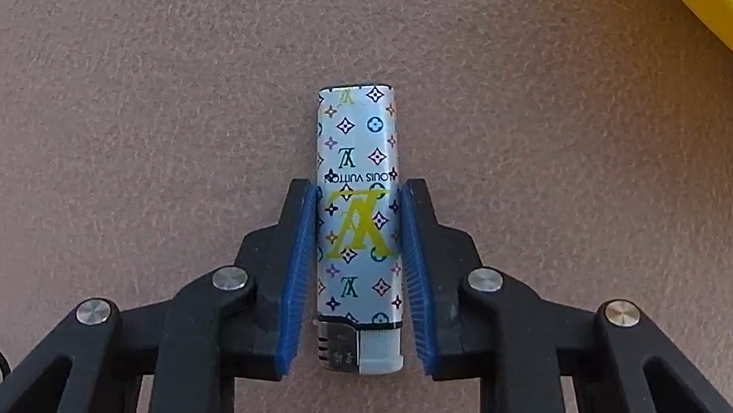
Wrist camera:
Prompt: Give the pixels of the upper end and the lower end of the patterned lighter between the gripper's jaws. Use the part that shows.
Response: [356, 84] and [361, 374]

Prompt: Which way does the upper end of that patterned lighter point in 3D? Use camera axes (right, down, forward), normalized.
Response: (-0.02, -1.00, 0.06)

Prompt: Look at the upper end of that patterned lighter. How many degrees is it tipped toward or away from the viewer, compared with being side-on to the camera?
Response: 1° away

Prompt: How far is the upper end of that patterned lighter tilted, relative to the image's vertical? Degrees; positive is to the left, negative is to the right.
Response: 1

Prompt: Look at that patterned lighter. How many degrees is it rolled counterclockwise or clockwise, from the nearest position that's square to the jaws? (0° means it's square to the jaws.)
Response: 1° CCW

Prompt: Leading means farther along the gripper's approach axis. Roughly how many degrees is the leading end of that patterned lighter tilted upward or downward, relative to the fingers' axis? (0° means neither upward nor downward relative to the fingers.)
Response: 55° up

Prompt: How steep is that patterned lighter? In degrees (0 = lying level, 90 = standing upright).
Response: 1°

